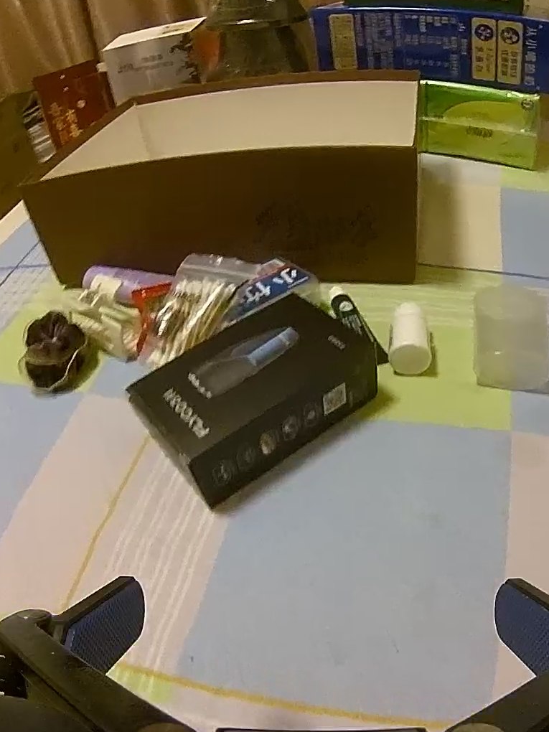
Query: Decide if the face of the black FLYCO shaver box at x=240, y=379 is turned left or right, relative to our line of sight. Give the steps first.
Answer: Normal (right, down, forward): [-0.14, -0.74, -0.66]
Result: left
